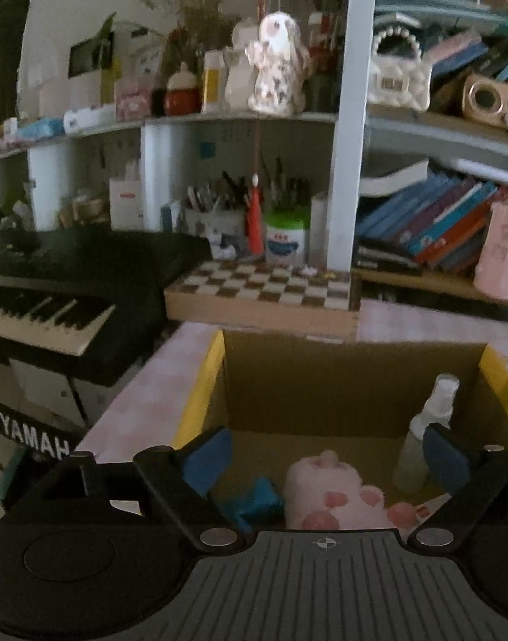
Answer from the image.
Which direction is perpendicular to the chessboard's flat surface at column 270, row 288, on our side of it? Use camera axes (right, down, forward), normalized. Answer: [-0.02, -0.86, -0.50]
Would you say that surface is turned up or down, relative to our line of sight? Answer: up
